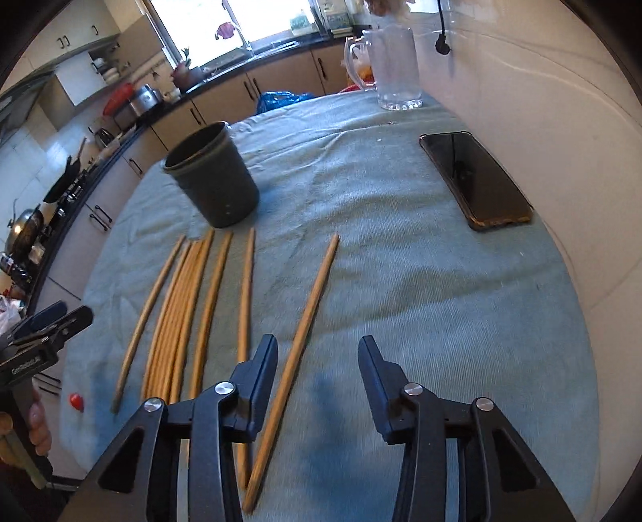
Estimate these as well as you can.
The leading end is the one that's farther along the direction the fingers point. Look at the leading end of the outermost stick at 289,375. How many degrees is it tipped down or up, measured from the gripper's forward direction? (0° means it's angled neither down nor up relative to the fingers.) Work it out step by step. Ends: upper 335,233; lower 244,512
Axis, lower to upper (right, down, forward): (0.27, -0.83, 0.49)
Fingers: (-0.02, -0.19, 0.98)
Result: 49 deg up.
